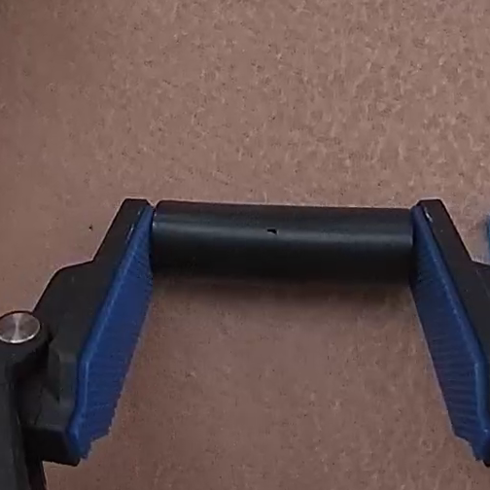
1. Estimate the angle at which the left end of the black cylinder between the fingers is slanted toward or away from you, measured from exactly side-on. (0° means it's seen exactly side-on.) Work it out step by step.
Ends: left <151, 234>; right <414, 248>
Axis, right to left (right, down, forward): (-0.99, -0.07, 0.10)
Result: Away by 2°.
